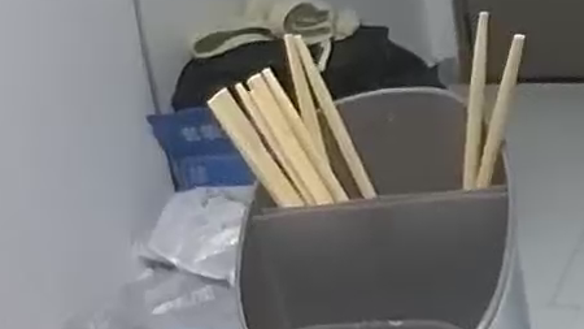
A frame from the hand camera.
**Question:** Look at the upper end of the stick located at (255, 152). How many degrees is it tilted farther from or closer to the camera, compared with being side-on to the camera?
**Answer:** 3° closer.

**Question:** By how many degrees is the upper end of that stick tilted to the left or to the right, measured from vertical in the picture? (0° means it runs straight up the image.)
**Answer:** 34° left.

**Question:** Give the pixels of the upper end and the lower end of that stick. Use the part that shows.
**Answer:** (216, 93) and (295, 210)

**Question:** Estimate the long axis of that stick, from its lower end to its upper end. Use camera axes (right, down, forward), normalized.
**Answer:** [-0.58, -0.81, -0.08]

